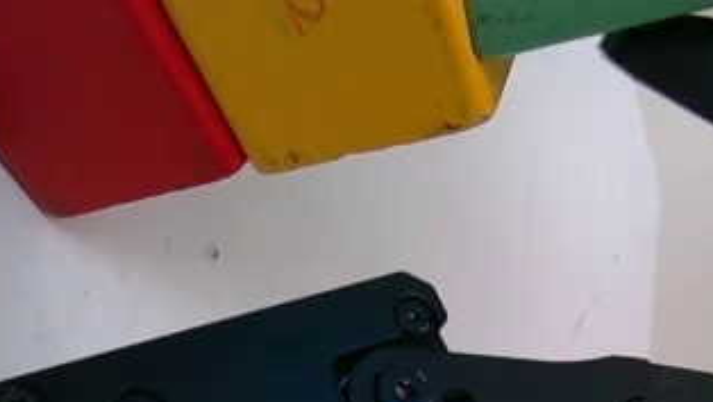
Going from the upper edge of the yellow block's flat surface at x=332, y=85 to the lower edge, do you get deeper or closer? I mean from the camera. Deeper
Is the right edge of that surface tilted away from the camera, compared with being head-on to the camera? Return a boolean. False
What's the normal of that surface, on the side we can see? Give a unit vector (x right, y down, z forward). x=-0.22, y=0.65, z=-0.73
